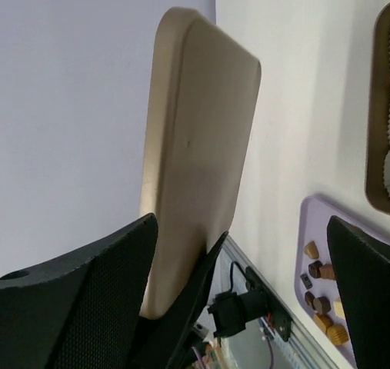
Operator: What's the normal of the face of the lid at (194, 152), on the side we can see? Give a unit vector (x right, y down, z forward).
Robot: x=0.89, y=0.24, z=-0.38
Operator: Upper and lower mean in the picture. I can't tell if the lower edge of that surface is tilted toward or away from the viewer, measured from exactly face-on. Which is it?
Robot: Away
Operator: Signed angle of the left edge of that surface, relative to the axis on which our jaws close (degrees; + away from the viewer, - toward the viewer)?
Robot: -71
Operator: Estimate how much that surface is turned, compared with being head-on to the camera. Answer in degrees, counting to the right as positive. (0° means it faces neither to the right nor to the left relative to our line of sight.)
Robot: 66
